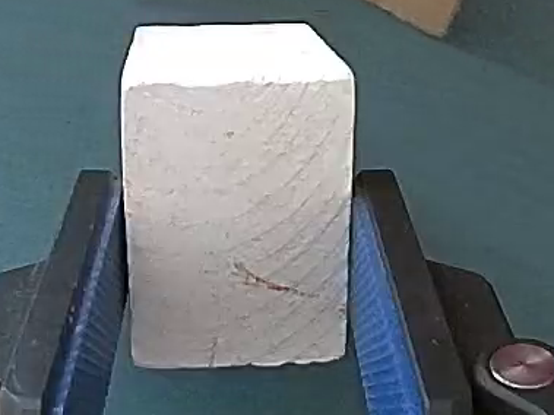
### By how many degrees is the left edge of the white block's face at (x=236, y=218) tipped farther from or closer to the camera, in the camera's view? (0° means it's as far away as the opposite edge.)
4 degrees closer to the camera.

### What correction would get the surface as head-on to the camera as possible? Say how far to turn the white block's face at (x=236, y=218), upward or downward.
Turn it 22 degrees upward.

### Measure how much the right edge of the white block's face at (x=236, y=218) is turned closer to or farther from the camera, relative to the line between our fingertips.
3 degrees farther from the camera.

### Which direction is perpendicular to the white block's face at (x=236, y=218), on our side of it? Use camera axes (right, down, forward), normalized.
[0.10, 0.36, -0.93]

